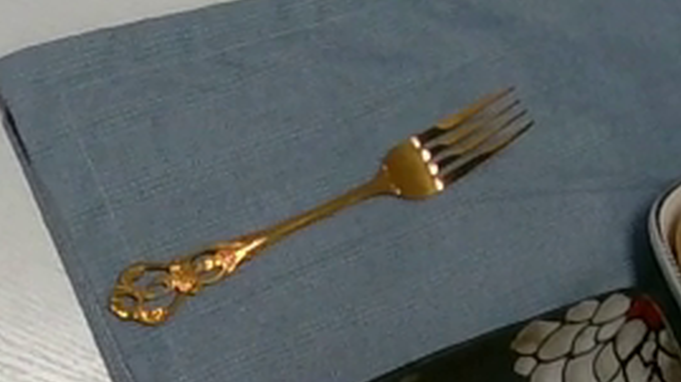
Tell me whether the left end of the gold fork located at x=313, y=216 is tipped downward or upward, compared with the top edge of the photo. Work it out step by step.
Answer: Ends: left x=112, y=310; right x=528, y=115
Result: down
